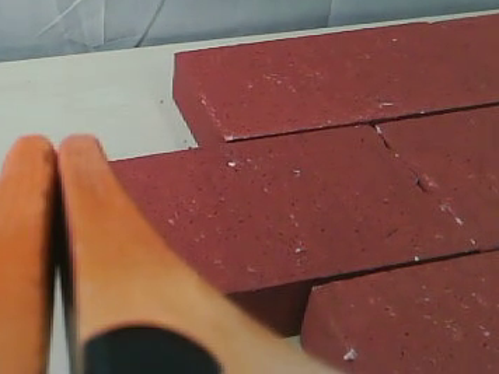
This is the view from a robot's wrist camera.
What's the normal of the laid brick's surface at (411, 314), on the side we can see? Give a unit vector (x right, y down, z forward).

[0.13, -0.73, -0.68]

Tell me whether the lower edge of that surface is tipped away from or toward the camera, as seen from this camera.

toward

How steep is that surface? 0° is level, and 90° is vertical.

0 deg

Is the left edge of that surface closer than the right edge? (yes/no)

yes

